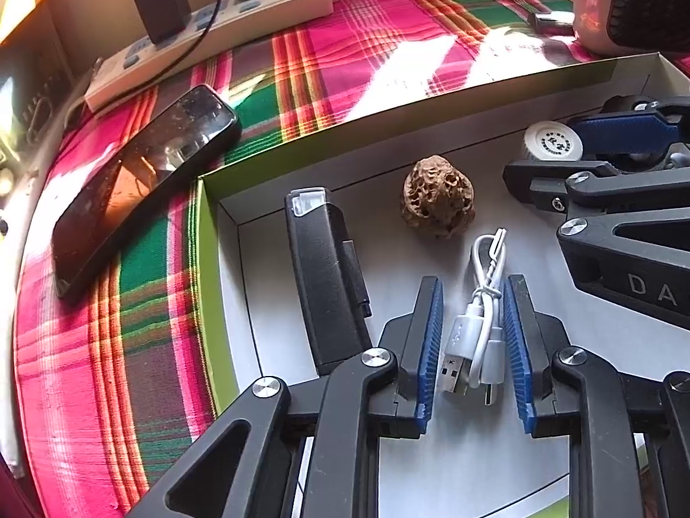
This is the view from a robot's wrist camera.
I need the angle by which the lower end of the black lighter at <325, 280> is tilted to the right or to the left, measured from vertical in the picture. 11 deg to the right
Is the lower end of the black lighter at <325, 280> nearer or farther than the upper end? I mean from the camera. Nearer
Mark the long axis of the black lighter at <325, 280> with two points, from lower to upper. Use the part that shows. <347, 370> and <311, 188>
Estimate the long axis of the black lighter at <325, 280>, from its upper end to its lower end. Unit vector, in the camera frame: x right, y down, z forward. x=0.18, y=0.87, z=-0.46
